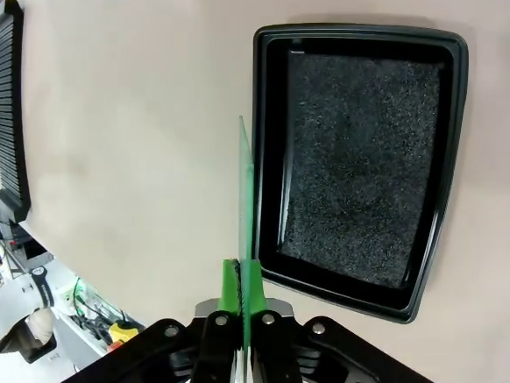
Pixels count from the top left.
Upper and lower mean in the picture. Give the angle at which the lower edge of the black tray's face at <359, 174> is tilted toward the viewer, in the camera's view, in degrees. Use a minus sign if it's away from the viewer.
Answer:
-11
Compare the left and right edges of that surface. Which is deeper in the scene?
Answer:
left
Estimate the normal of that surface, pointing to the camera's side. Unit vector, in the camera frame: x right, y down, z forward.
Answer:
[-0.52, 0.24, -0.82]
